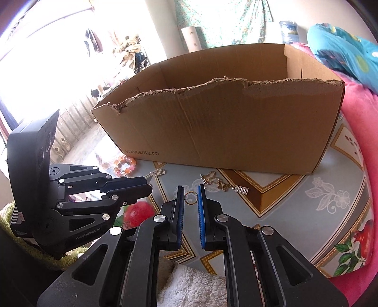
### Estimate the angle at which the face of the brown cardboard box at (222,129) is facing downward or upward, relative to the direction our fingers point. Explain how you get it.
Normal (right, down, forward): (-0.33, 0.79, -0.52)
Fingers: (0.02, -0.24, 0.97)
Result: downward by 42°

